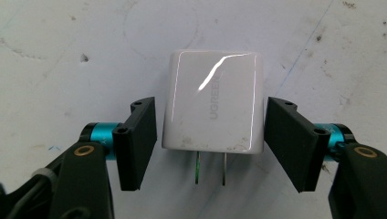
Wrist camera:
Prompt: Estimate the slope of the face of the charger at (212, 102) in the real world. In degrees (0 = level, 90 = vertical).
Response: 2°

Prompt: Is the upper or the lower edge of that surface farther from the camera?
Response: upper

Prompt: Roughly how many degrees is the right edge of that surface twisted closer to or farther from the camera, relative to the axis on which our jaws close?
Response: closer by 4°

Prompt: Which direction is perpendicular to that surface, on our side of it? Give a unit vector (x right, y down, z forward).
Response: [-0.06, -0.18, -0.98]

